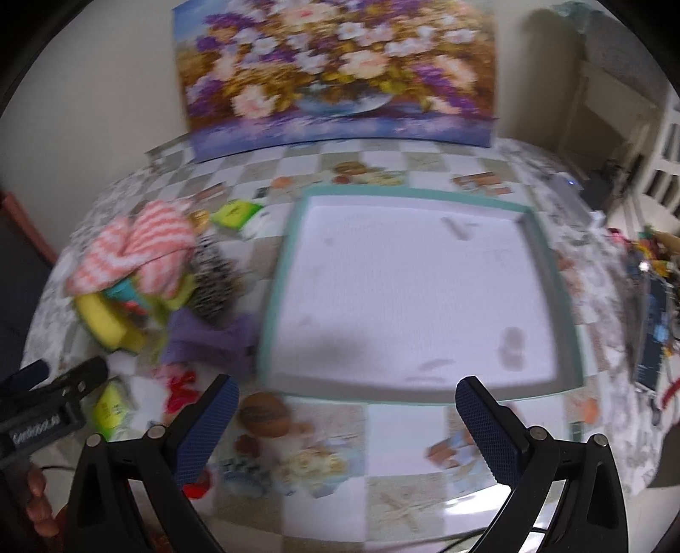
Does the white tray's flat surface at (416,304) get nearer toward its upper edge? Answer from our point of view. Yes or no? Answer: no
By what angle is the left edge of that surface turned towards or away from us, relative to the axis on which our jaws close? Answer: away by 4 degrees
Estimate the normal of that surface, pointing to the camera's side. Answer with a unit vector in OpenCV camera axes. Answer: x=-0.07, y=-0.56, z=-0.82
